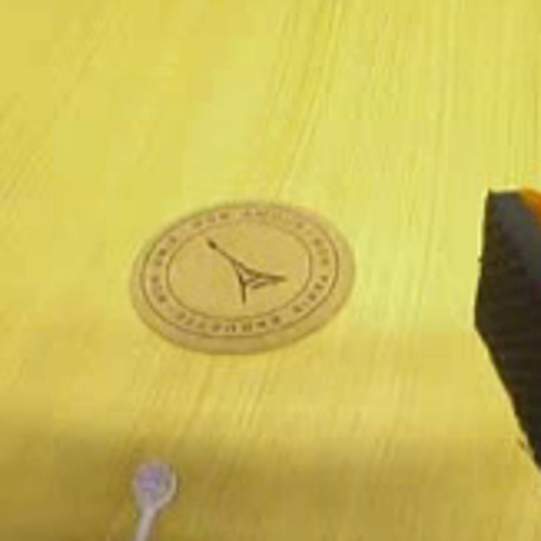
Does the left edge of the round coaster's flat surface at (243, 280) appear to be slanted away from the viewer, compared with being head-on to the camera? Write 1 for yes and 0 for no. 1
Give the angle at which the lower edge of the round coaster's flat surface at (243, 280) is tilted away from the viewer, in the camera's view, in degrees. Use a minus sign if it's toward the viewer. -35
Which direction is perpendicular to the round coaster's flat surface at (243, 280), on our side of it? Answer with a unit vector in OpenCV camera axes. (-0.14, -0.58, -0.80)
